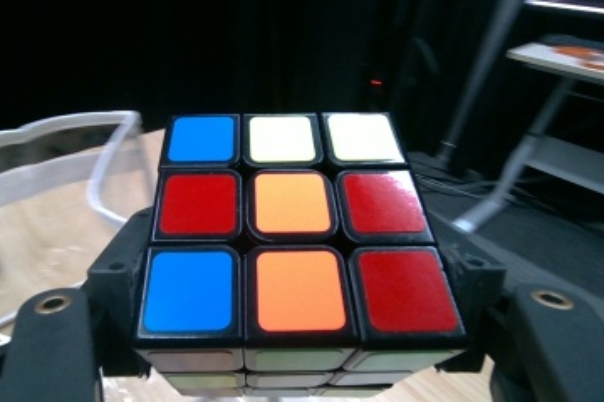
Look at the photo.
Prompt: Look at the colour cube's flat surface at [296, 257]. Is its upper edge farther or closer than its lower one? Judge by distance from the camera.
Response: farther

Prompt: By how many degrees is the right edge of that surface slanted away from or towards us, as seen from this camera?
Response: 7° away

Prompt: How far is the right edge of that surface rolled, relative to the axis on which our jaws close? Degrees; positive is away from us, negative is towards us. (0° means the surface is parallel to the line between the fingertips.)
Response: 0

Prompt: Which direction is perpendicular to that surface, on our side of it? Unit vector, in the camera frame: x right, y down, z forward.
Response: x=0.12, y=-0.57, z=-0.81

